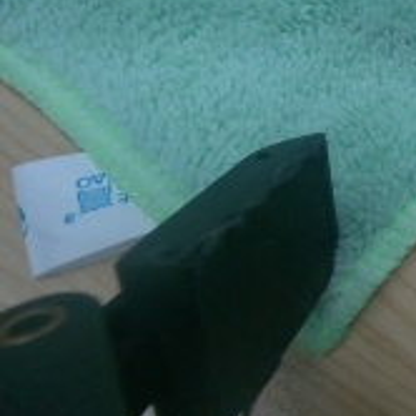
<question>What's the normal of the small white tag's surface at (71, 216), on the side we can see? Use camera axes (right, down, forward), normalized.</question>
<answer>(-0.42, -0.28, -0.86)</answer>
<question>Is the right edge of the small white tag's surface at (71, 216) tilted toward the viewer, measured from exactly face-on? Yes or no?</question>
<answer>Yes</answer>
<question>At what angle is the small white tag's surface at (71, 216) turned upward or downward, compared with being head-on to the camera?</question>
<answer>20° upward</answer>
